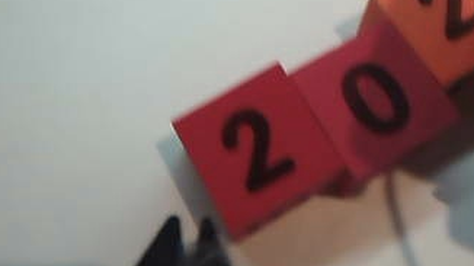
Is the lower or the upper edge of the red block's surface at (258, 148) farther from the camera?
Upper.

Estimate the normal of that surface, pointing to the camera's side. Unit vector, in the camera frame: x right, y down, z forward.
(-0.04, -0.23, -0.97)

